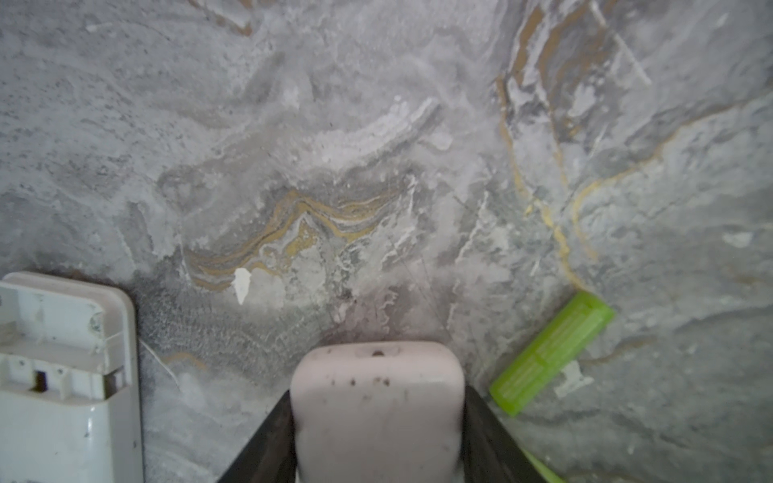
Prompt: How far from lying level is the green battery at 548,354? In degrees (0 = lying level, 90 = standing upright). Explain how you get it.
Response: Ends: upper 599,298; lower 500,407
Axis, lower to upper (right, down, forward): [0.59, -0.79, -0.15]
Up: [-0.08, 0.15, -0.99]
Result: 1°

